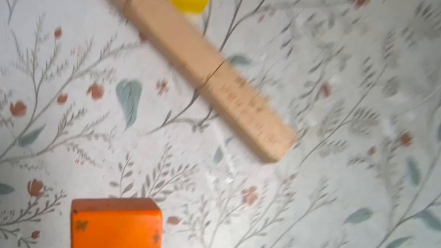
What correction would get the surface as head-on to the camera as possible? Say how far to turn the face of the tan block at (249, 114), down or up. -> Turn it 13 degrees down.
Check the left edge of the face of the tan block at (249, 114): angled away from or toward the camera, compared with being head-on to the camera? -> Toward the camera.
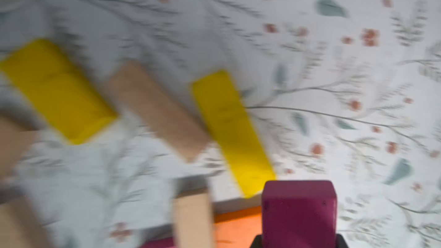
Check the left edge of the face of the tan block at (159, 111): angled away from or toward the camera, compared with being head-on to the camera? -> Away from the camera.
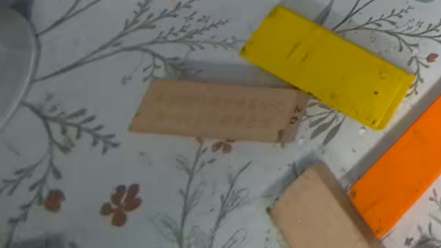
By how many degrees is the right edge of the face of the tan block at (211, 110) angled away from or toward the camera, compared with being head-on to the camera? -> 32 degrees toward the camera.
